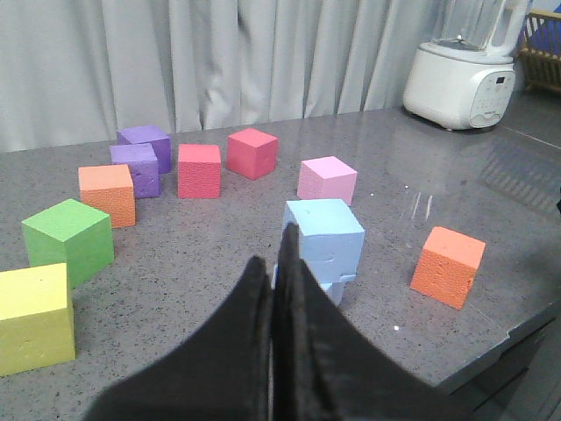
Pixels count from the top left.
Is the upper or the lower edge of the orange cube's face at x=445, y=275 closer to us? The upper edge.
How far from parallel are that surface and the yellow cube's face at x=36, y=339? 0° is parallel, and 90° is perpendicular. 56°.
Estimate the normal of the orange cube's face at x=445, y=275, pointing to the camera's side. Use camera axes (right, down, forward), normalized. x=-0.53, y=0.39, z=-0.76
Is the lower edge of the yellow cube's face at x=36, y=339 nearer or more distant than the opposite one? More distant.
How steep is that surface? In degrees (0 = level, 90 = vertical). 90°.
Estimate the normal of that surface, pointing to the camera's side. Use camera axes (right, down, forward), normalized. x=0.40, y=0.52, z=-0.76
